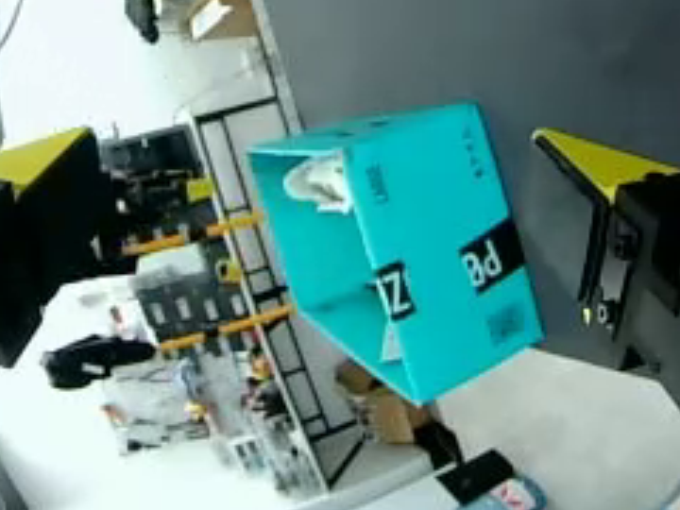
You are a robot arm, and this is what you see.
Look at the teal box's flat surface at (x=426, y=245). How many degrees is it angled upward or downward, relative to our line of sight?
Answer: Down by 8°.
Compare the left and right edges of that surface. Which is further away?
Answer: Right.
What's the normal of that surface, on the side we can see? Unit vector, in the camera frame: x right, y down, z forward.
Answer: (0.36, 0.16, -0.92)
